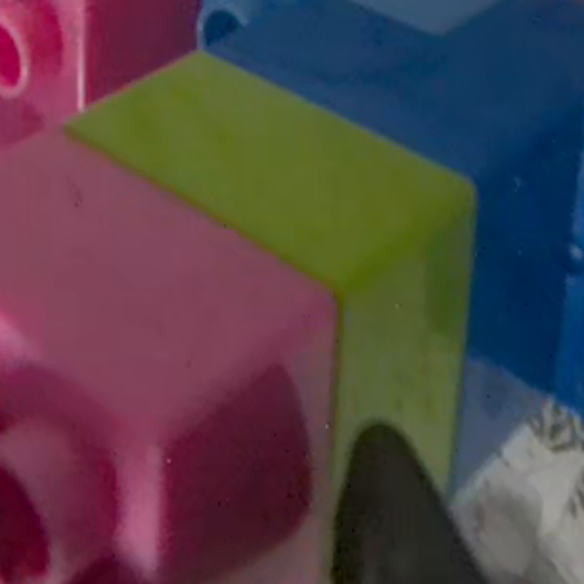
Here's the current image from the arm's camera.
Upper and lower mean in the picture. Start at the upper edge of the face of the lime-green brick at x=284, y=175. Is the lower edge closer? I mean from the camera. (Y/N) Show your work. Normal (right, down, forward): (0.07, -0.80, -0.60)
Result: Y
